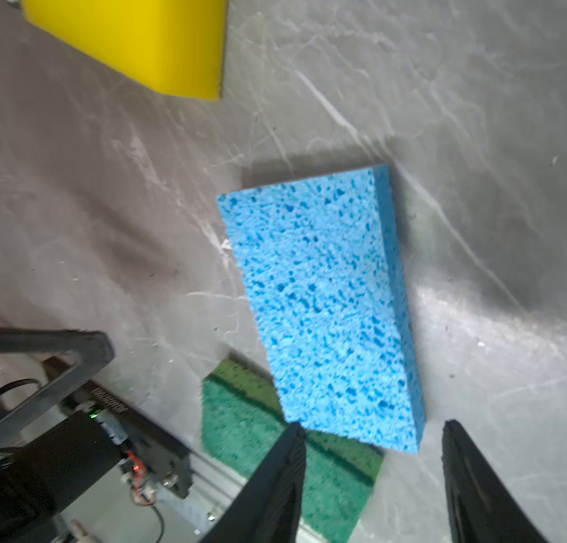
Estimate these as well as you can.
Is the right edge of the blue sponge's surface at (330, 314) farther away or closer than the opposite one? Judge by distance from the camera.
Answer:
Closer.
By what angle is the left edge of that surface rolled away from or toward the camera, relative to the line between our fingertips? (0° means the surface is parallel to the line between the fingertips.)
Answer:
Away from the camera by 23 degrees.
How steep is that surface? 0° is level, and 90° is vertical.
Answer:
1 degree.
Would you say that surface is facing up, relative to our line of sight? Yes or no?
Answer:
No.
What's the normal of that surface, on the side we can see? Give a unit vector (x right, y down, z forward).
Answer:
(-0.60, 0.35, -0.71)
